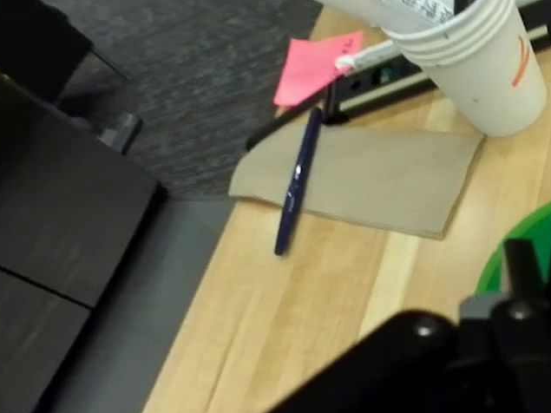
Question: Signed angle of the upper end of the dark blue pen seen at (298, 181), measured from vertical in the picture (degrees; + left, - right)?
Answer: -15

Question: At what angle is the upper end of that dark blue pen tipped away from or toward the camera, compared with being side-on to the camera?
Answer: 30 degrees away

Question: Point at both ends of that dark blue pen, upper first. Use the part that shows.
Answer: (318, 107) and (279, 255)

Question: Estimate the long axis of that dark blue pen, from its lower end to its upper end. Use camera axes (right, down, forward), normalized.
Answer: x=0.23, y=-0.86, z=0.45

